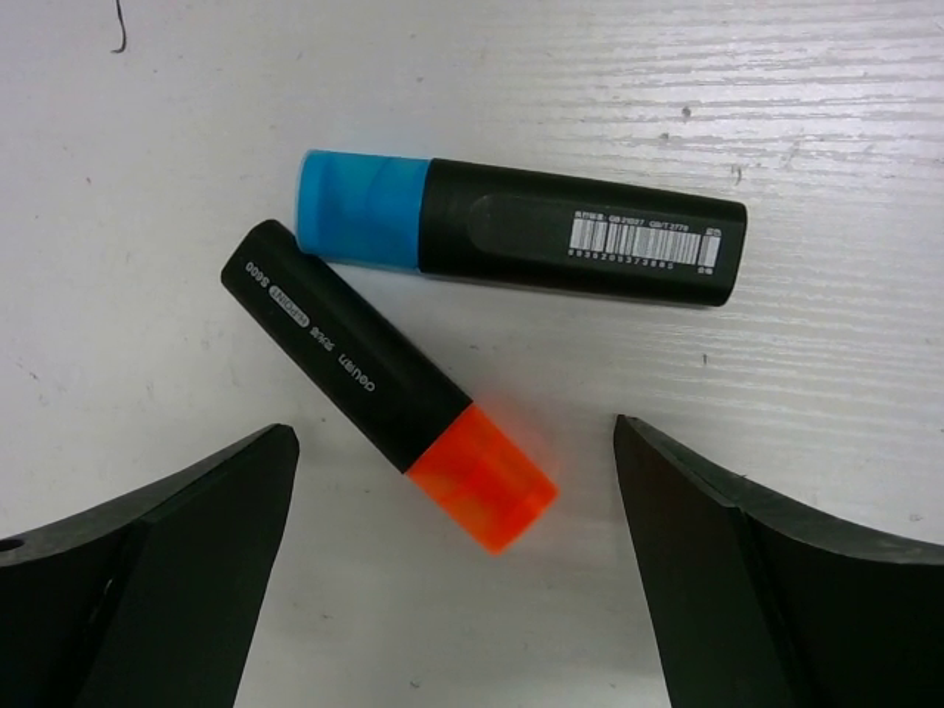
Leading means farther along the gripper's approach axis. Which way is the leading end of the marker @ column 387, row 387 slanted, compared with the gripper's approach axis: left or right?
left
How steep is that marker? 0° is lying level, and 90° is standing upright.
1°
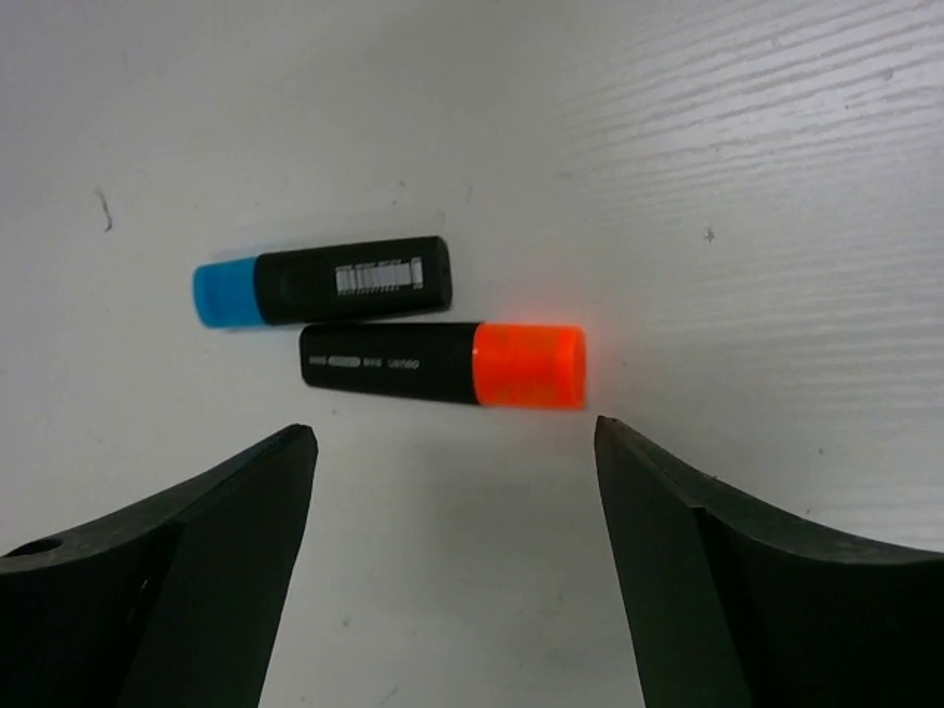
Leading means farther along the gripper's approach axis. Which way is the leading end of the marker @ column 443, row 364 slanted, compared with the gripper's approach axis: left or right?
left
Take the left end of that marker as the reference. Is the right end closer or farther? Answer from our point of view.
closer
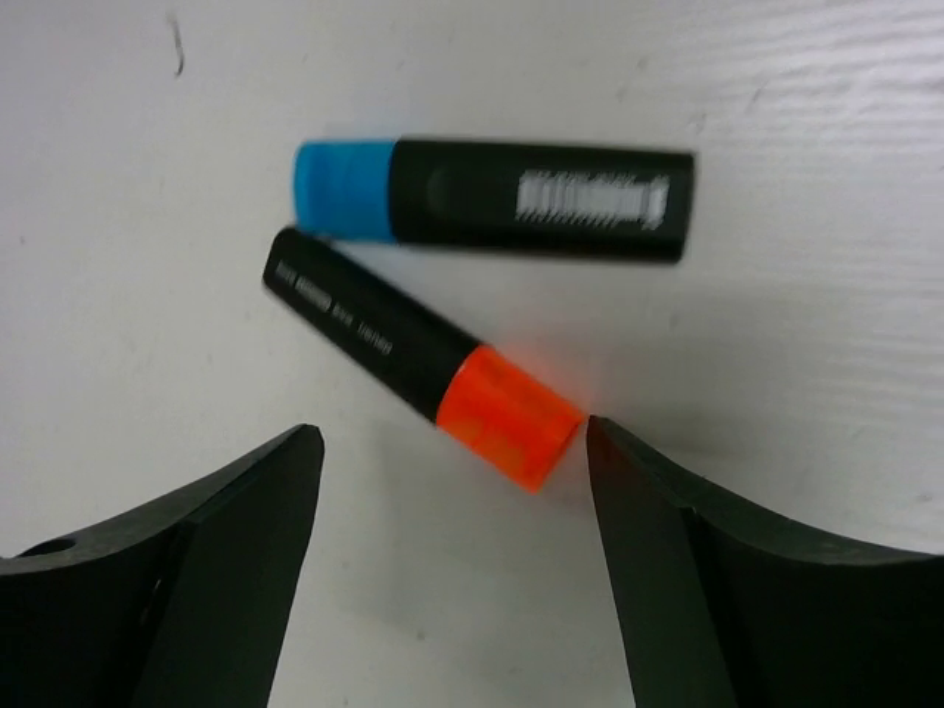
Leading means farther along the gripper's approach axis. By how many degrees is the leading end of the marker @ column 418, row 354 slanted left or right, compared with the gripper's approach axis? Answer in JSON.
{"direction": "left", "degrees": 52}
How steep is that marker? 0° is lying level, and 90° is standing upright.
1°
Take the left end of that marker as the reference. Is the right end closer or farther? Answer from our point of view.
closer
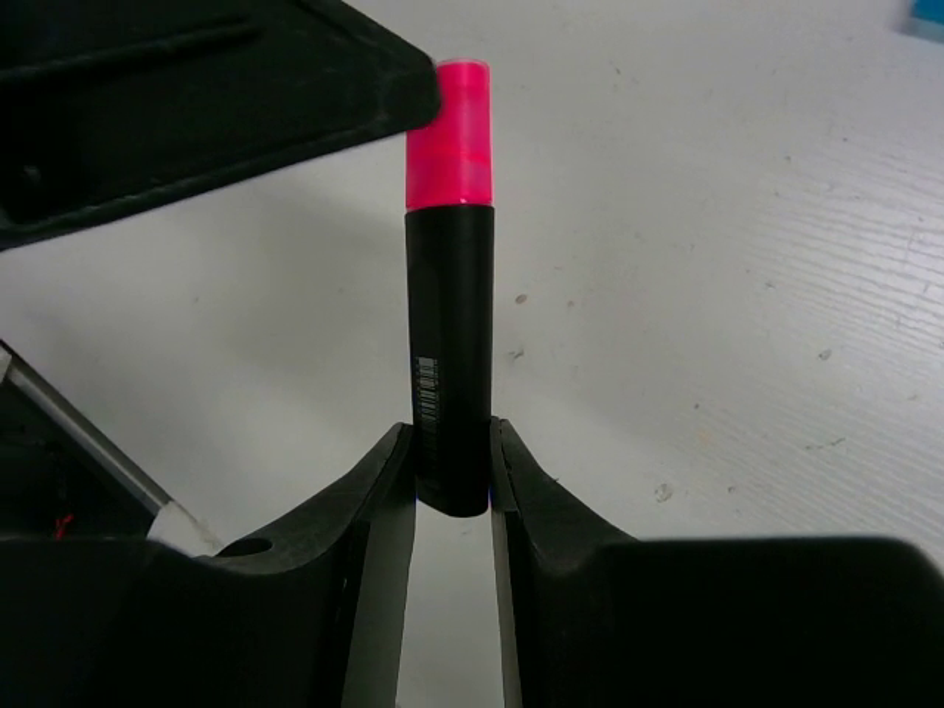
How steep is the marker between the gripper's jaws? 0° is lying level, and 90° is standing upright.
11°
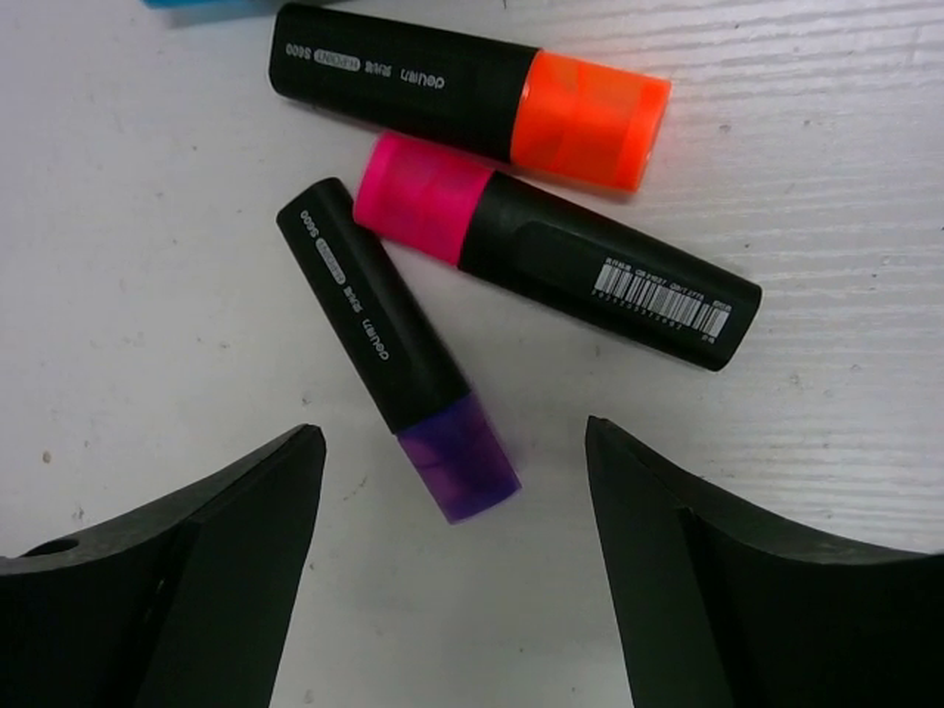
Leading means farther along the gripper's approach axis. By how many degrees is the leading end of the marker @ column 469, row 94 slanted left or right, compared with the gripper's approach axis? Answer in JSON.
{"direction": "left", "degrees": 66}
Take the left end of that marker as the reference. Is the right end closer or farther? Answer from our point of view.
closer
